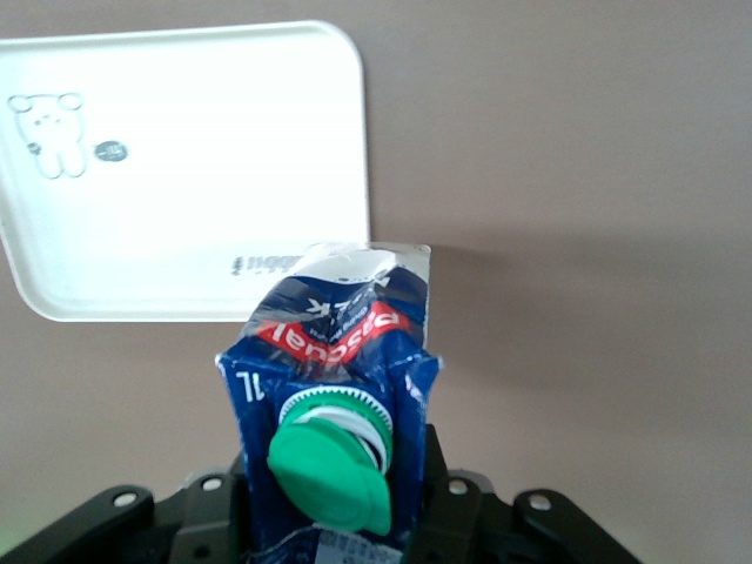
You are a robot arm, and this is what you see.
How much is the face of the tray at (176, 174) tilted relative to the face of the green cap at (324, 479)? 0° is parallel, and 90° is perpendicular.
11 degrees.
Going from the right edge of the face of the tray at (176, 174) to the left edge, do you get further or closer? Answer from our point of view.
Further.
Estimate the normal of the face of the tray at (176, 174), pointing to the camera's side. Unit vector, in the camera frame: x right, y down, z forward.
(-0.10, 0.32, -0.94)
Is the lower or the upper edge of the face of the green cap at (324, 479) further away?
Lower.
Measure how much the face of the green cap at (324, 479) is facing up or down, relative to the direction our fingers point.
11 degrees down.
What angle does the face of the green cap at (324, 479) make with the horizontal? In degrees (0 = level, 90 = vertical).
11 degrees.
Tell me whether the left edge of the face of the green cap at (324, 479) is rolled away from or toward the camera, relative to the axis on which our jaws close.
Away.
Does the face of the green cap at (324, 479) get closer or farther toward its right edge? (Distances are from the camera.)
Closer.
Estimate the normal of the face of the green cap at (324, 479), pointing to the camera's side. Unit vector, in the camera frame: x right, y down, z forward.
(-0.29, 0.29, -0.91)
